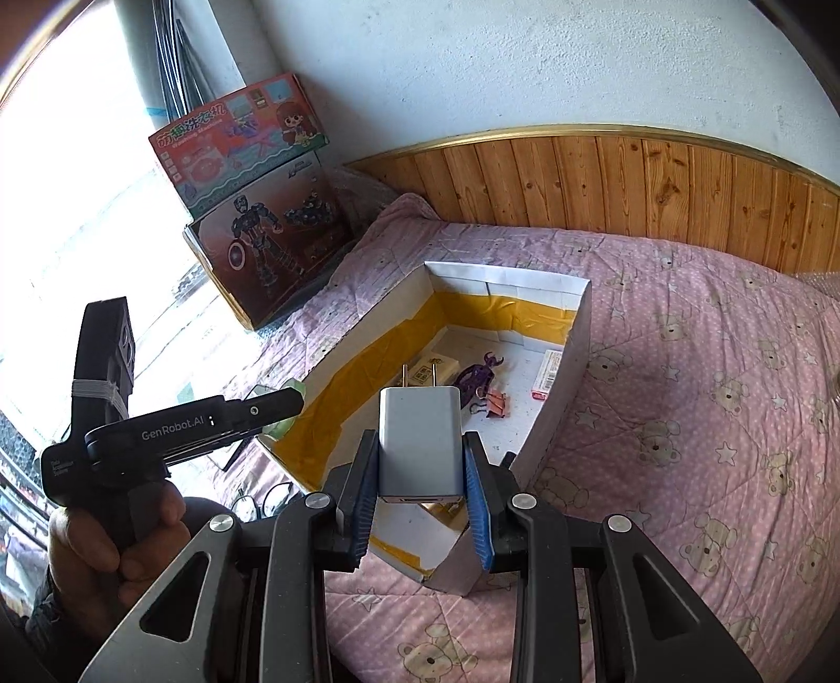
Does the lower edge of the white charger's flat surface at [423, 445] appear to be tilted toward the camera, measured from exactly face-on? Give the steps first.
Normal (right, down, forward): x=-0.04, y=-0.49, z=-0.87
Result: yes

